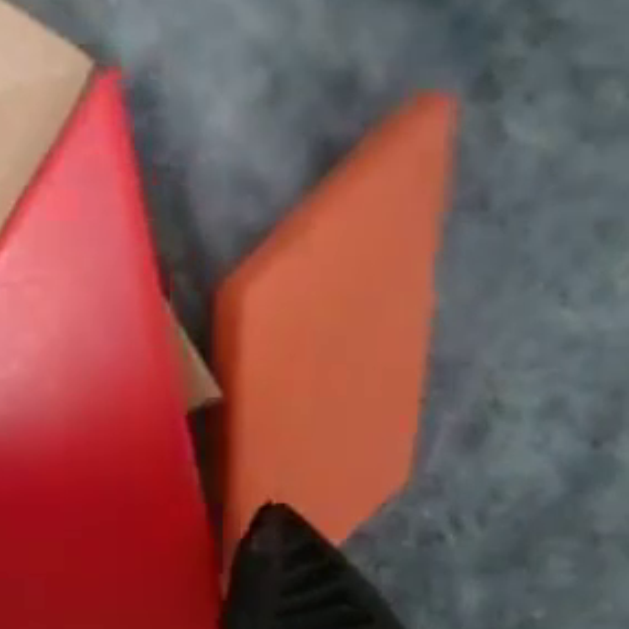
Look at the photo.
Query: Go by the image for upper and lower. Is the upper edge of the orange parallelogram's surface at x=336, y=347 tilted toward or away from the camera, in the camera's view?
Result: toward
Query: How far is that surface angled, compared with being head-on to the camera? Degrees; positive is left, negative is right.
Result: -29
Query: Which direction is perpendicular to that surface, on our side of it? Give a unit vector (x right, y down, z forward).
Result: x=0.46, y=0.17, z=-0.87
